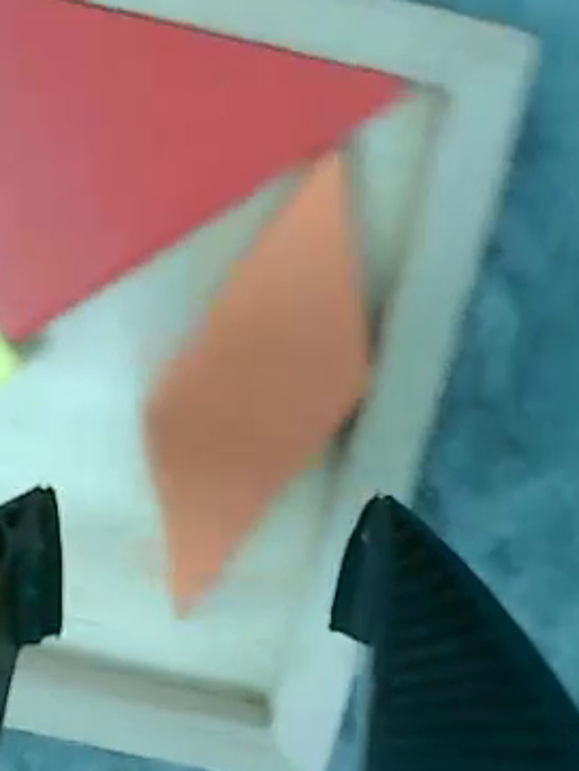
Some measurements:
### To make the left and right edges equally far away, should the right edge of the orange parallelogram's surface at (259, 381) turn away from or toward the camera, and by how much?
turn it 5 degrees toward the camera

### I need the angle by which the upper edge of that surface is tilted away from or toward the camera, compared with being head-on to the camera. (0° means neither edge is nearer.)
13 degrees toward the camera

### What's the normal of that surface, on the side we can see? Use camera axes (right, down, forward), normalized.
(0.12, 0.24, -0.96)

